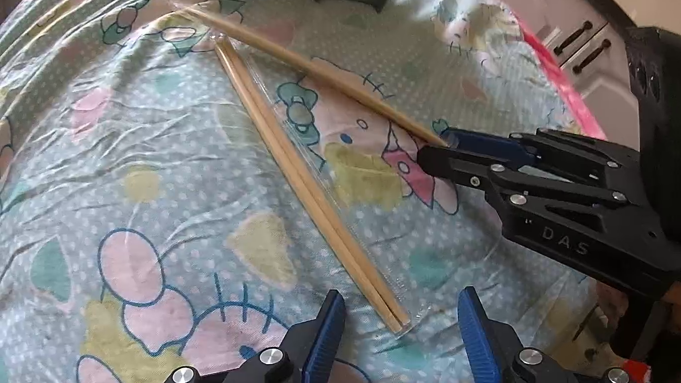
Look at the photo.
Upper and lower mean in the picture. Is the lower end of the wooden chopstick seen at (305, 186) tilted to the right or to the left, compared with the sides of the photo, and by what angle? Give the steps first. Ends: lower (403, 328); upper (219, 40)
Result: to the right by 33 degrees
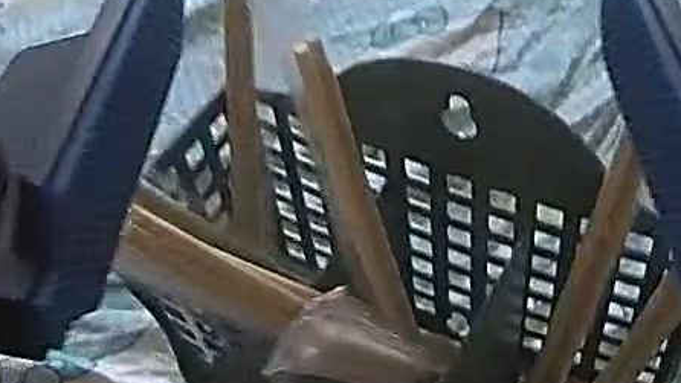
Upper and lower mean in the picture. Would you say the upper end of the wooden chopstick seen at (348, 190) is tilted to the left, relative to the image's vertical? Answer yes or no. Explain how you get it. Ends: upper (305, 40); lower (394, 338)
Result: yes
